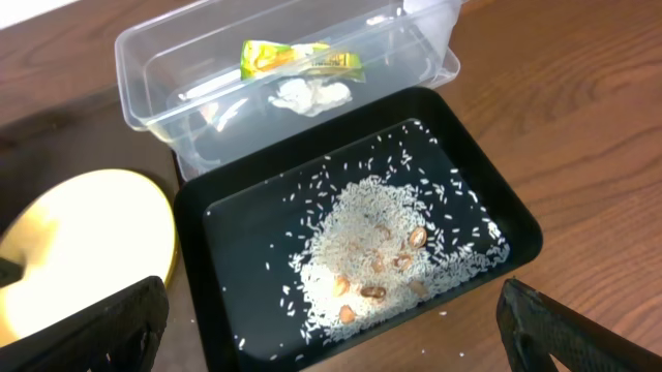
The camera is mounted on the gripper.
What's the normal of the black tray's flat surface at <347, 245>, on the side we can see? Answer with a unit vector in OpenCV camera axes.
x=-0.13, y=-0.42, z=-0.90
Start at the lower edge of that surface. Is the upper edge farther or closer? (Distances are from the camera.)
Farther.
